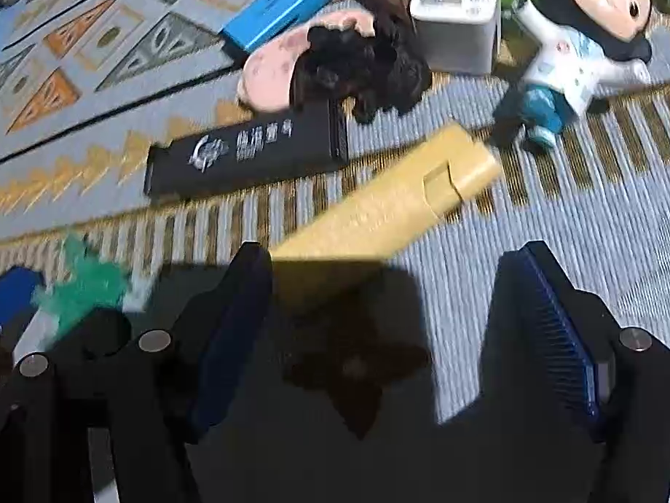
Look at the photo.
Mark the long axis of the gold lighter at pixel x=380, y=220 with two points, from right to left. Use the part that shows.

x=483, y=143 and x=275, y=294

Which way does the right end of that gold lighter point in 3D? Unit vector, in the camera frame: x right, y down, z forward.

x=0.79, y=-0.57, z=-0.20

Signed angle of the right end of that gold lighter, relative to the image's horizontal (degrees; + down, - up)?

-36

